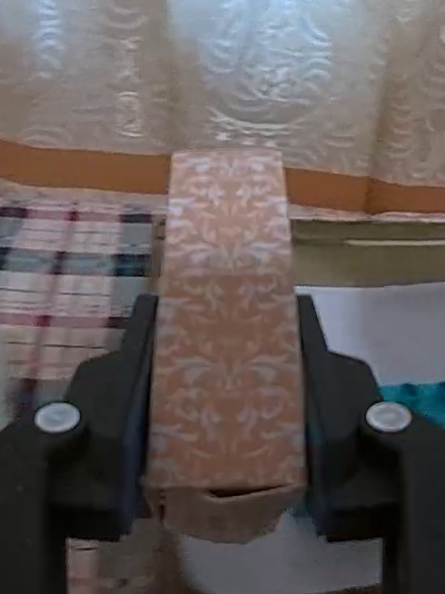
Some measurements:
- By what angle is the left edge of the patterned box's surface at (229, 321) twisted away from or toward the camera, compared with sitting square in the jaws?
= Away by 5°.
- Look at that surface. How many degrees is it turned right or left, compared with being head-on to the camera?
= Left by 5°.
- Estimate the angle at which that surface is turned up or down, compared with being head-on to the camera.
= Up by 29°.
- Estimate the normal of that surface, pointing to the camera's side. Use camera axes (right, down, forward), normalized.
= (-0.08, -0.53, -0.85)
